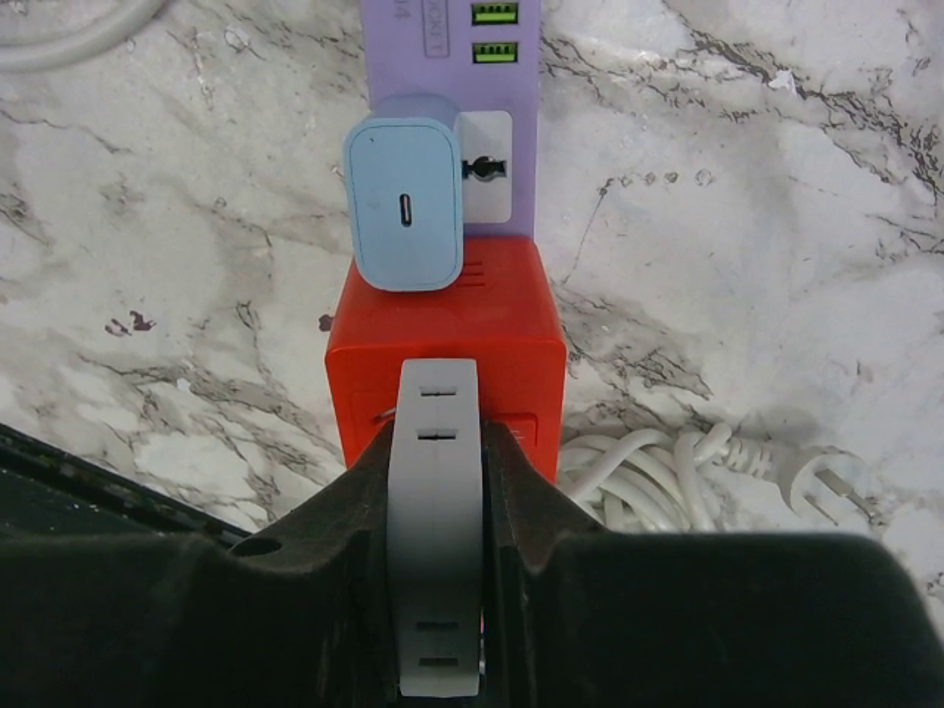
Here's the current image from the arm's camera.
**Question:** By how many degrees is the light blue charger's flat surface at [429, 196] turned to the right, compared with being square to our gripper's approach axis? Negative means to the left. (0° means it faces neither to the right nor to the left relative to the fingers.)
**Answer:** 1

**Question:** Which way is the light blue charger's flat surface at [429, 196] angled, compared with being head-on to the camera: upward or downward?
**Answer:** downward

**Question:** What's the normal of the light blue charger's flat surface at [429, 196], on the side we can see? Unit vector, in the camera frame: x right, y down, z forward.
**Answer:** x=0.00, y=0.50, z=-0.87

